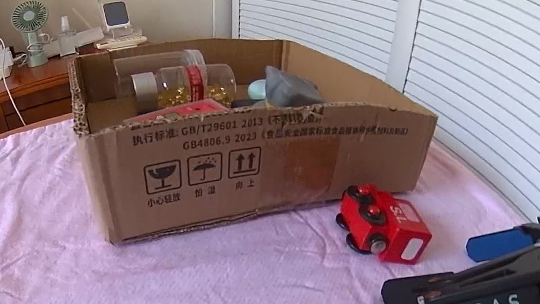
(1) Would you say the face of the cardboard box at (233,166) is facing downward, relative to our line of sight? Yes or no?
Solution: Yes
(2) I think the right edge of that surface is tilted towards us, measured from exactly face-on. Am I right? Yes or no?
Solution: No
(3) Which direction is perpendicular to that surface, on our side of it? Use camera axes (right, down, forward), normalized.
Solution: x=0.45, y=0.46, z=-0.77
